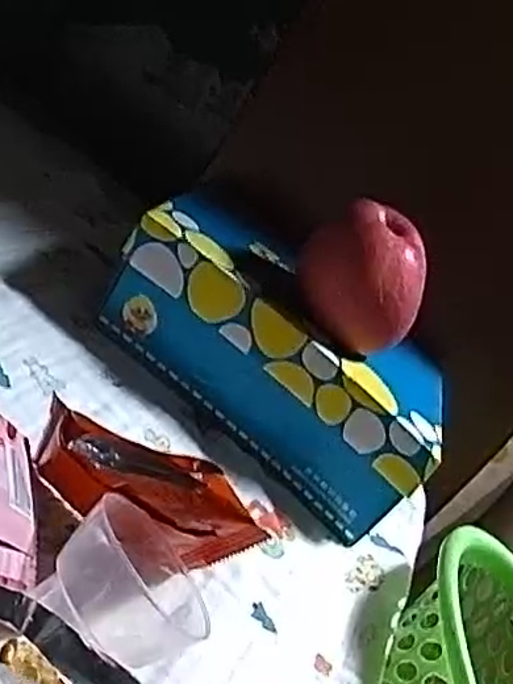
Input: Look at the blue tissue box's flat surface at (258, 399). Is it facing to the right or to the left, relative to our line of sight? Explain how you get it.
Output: Normal (right, down, forward): x=-0.30, y=0.39, z=-0.87
Result: to the left
